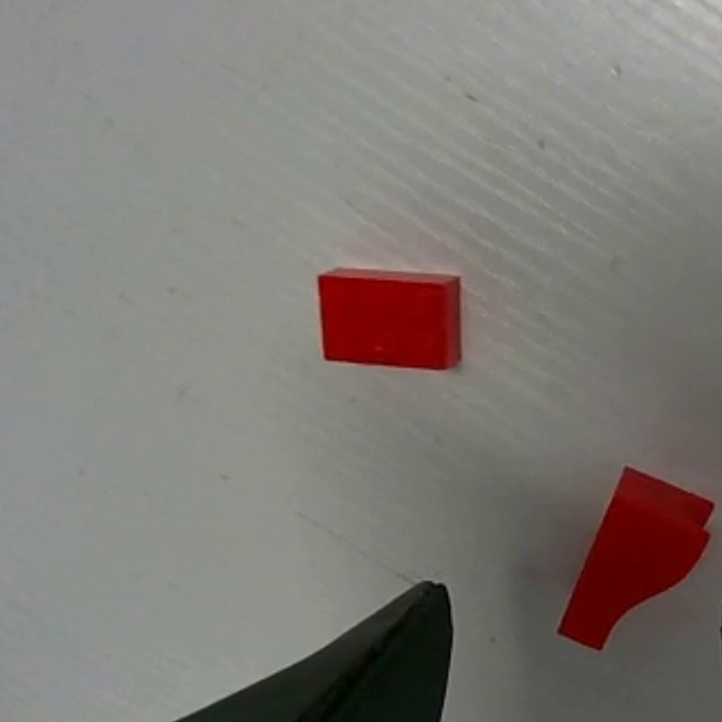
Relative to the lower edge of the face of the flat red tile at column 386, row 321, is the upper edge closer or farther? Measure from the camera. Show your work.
Normal (right, down, forward): x=-0.37, y=0.26, z=-0.89
Result: Closer.
